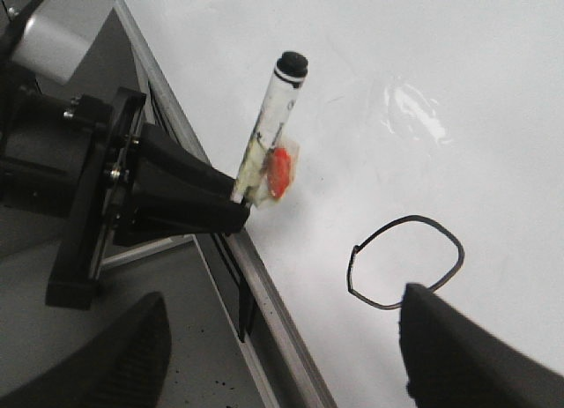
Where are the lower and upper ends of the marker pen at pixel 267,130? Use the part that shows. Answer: 238,202 and 297,52
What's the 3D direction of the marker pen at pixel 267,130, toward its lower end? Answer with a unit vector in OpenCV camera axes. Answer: (-0.34, 0.70, 0.62)
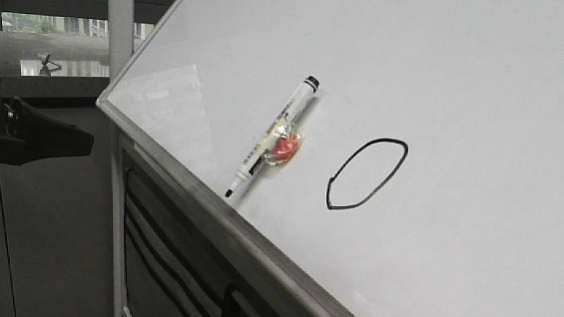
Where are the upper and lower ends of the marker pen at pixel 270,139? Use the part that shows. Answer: 315,78 and 226,197
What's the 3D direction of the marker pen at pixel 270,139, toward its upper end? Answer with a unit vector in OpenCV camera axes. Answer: (0.59, -0.79, 0.16)
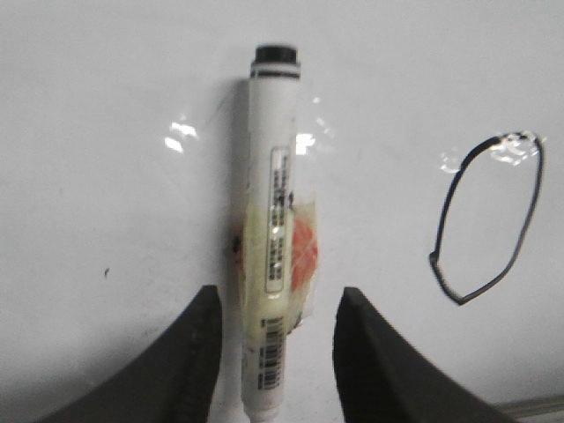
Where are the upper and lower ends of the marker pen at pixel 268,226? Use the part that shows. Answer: 275,45 and 260,422
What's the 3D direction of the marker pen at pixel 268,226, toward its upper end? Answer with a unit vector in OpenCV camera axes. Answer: (0.04, -0.98, -0.19)
